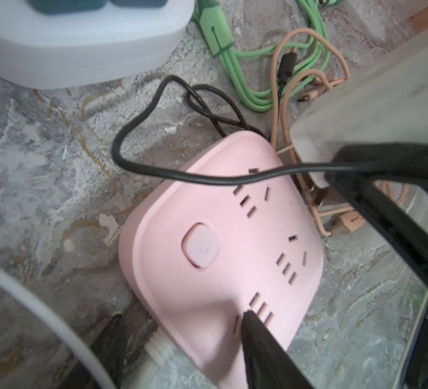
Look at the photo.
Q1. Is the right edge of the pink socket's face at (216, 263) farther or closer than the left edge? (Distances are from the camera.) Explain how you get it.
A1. Normal (right, down, forward): [0.55, -0.12, -0.83]
Result: farther

